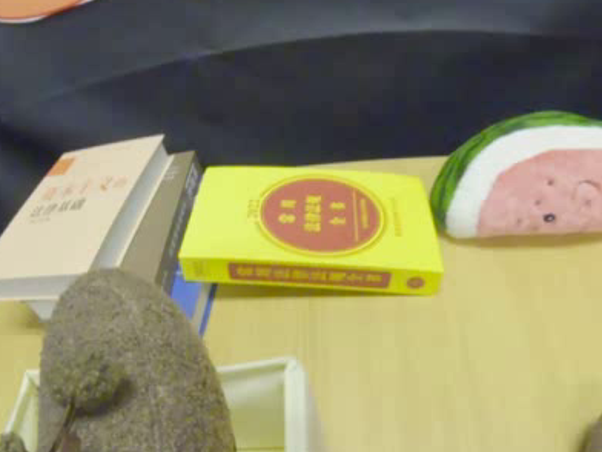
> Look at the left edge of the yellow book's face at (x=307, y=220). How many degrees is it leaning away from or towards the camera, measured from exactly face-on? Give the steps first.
Normal (right, down, forward): x=0.04, y=-0.75, z=-0.66
Result: 5 degrees towards the camera
